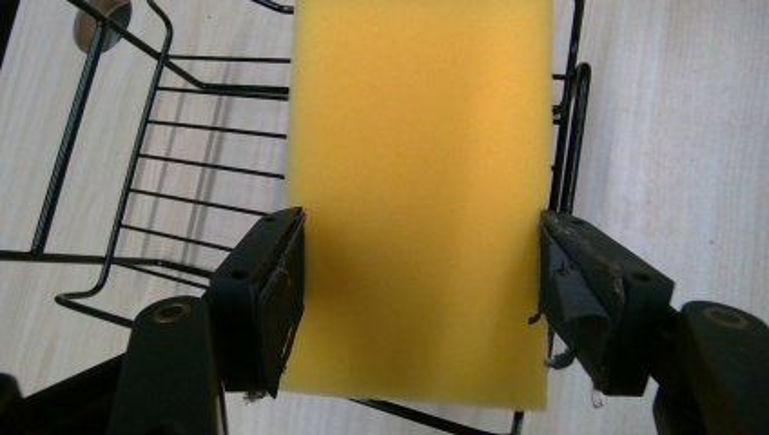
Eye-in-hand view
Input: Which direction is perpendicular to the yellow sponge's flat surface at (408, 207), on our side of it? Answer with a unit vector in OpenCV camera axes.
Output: x=-0.09, y=-0.07, z=-0.99
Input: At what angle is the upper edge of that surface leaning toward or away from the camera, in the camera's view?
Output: away from the camera by 5 degrees
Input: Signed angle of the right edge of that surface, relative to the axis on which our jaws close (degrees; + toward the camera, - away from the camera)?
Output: 5
